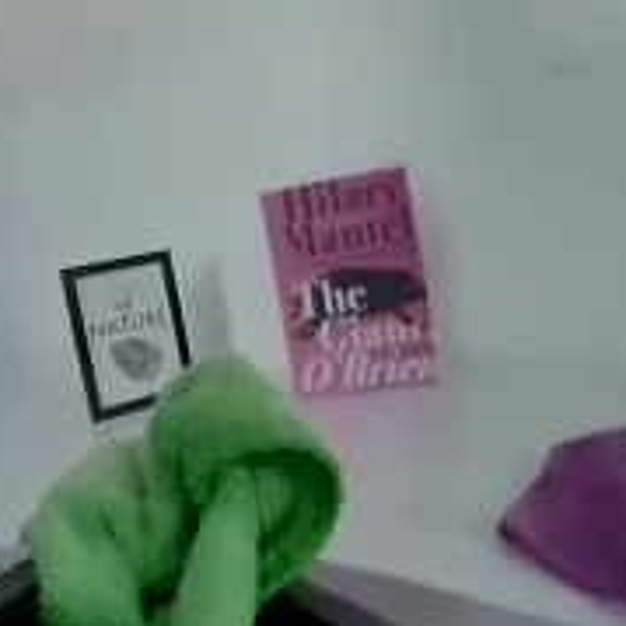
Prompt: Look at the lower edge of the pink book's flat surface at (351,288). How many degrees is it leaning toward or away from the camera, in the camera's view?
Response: 7° away from the camera

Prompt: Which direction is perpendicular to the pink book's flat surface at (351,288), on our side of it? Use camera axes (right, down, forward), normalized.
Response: x=-0.07, y=0.16, z=-0.99

